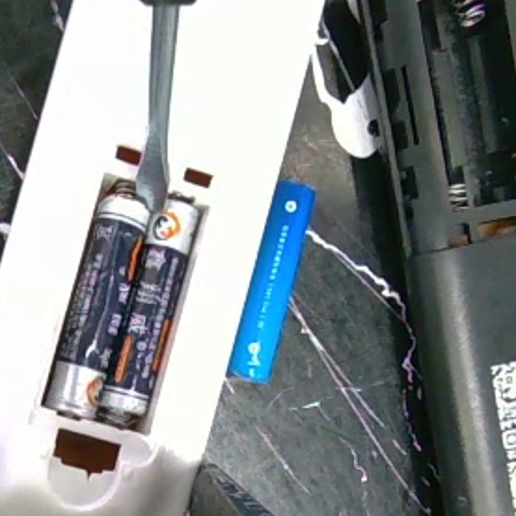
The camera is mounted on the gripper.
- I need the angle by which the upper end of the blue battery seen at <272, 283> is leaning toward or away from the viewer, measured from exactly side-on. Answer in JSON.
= {"direction": "away", "degrees": 10}
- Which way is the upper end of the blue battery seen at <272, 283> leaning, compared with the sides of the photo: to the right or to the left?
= Right.
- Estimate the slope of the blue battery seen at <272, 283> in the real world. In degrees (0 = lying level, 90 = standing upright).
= 1 degree.
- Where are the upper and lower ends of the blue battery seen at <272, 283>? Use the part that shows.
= <298, 182> and <246, 379>
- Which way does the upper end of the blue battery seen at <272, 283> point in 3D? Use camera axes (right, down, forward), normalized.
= (0.23, -0.95, 0.20)
